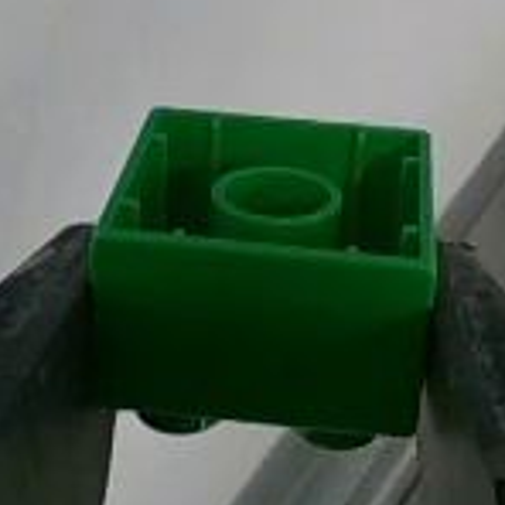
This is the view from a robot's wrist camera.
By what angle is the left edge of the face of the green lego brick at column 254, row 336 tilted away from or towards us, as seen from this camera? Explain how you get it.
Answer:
Normal (right, down, forward): [-0.07, 0.50, -0.86]
Result: Away by 5°.
